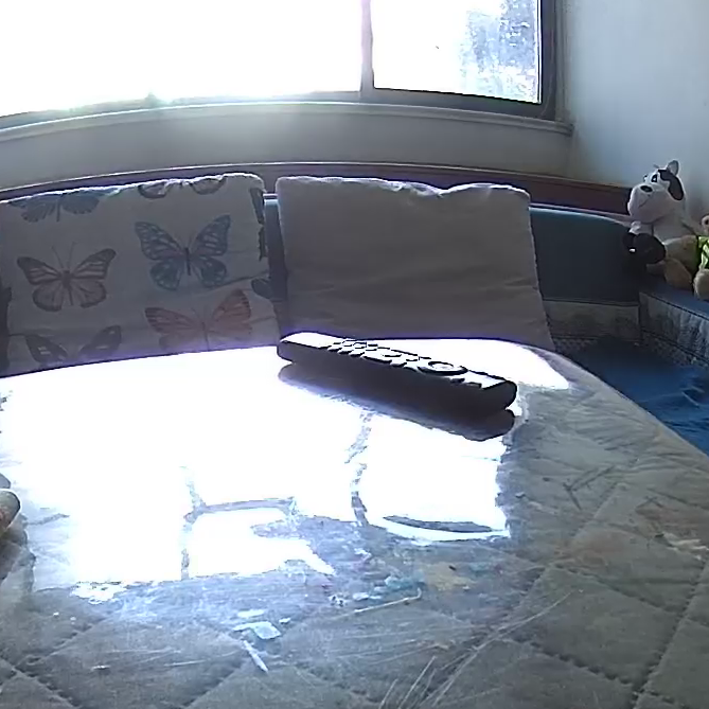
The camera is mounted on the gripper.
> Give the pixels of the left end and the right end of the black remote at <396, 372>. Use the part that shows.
<278, 345> and <513, 404>
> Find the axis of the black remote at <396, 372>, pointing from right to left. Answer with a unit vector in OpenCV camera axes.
x=-0.75, y=-0.17, z=0.64
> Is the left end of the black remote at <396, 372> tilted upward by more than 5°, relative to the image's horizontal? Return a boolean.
True
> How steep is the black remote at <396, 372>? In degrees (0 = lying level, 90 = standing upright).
0°.
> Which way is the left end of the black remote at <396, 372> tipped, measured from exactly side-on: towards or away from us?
Away.
